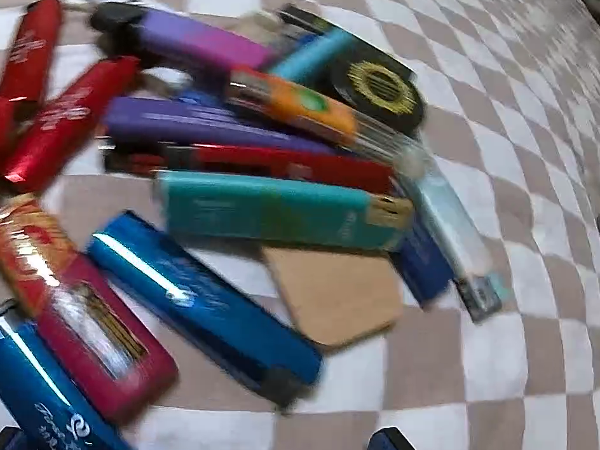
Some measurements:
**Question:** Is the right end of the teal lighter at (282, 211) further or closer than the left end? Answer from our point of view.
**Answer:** Further.

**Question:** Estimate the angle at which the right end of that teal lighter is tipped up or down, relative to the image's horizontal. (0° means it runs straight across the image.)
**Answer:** Down by 7°.

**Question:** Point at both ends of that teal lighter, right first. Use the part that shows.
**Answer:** (410, 231) and (152, 200)

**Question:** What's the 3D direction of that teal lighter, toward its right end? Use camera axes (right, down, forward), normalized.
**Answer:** (0.94, 0.10, 0.31)

